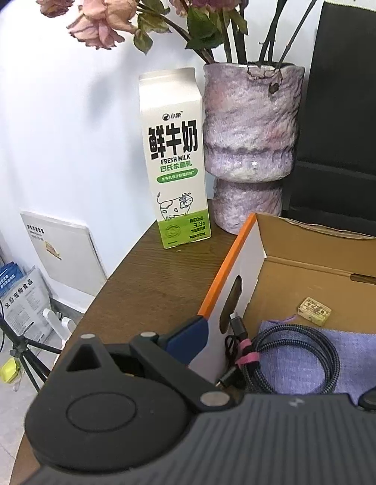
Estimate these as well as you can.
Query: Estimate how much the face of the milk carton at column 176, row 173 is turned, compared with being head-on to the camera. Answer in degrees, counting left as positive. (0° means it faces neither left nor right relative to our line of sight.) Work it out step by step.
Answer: Normal (right, down, forward): (0.20, 0.57, -0.80)
Result: -9
